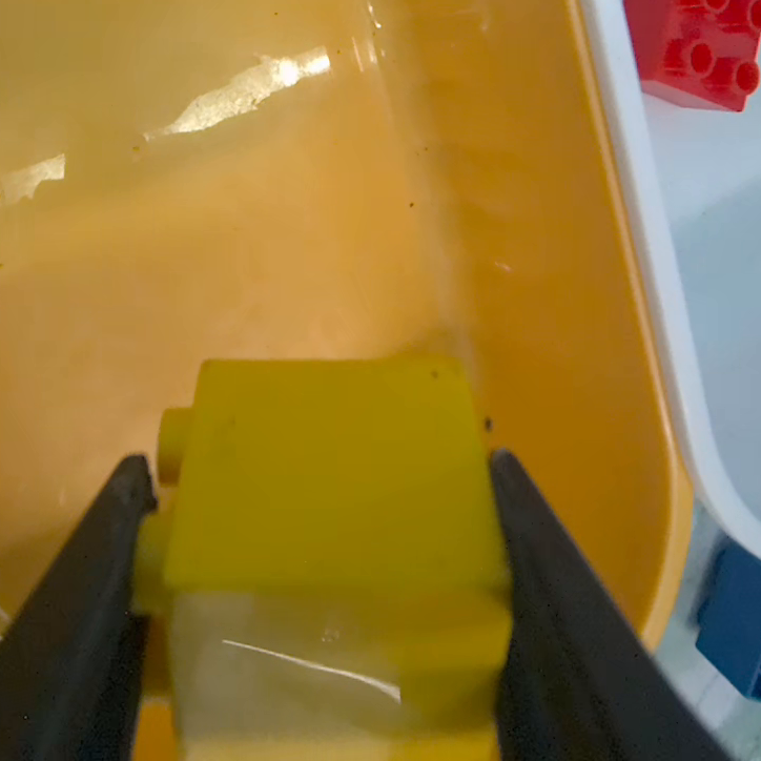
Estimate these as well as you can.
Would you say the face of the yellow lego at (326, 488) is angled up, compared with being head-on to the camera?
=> yes
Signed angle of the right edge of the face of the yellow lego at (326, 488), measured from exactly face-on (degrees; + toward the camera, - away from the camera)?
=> -4
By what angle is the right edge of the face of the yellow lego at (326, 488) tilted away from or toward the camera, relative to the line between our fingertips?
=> 2 degrees away
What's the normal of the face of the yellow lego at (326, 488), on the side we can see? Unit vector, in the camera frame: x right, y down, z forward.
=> (0.09, -0.71, -0.69)
